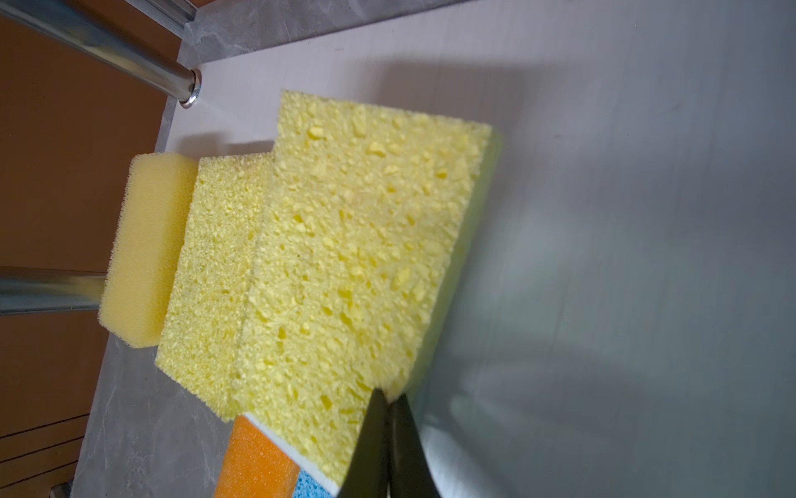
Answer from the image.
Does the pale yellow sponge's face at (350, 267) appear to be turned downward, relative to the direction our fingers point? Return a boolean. false
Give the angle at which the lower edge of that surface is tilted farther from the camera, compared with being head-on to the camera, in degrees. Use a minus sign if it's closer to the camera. 4
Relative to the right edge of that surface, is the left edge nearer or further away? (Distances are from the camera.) further away
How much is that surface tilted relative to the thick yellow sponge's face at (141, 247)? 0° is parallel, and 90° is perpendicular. 7°
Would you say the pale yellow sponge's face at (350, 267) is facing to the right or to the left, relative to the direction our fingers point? left
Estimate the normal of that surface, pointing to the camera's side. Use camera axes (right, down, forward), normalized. [-0.40, 0.00, -0.91]
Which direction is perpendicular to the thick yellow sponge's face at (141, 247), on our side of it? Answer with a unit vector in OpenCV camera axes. [-0.43, -0.11, -0.89]
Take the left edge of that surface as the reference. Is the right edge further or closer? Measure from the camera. closer
